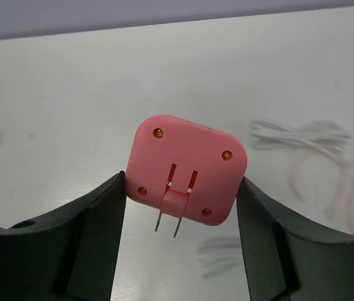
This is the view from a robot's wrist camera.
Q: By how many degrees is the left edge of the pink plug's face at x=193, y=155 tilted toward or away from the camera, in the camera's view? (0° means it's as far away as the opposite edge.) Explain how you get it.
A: Normal (right, down, forward): [-0.13, 0.20, -0.97]
Result: Away by 4 deg
